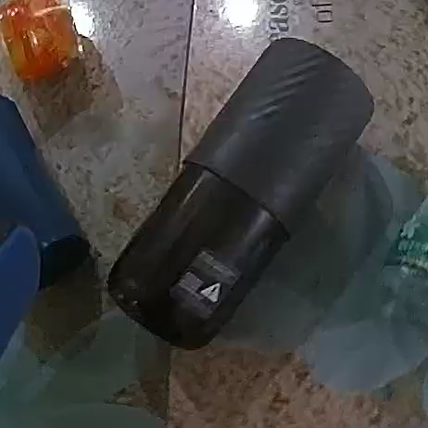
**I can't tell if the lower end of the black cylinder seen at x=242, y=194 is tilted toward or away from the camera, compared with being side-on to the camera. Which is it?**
Toward the camera

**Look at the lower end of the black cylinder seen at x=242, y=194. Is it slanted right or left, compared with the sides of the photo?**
Left

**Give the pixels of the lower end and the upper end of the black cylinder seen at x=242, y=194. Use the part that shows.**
x=149, y=330 and x=333, y=56

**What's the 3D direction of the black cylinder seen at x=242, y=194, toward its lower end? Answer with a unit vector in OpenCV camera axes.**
(-0.56, 0.82, -0.12)

